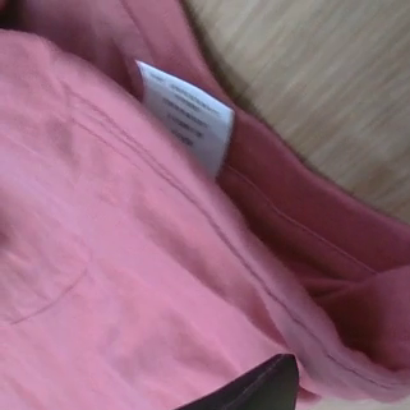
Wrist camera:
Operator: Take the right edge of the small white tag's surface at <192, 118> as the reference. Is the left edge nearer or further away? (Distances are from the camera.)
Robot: Further away
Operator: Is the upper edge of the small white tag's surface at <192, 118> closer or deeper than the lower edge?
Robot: Closer
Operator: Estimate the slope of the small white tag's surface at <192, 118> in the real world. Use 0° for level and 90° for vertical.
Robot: 9°
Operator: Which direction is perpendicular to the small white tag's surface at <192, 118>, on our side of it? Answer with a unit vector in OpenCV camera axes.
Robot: (-0.59, 0.32, -0.74)
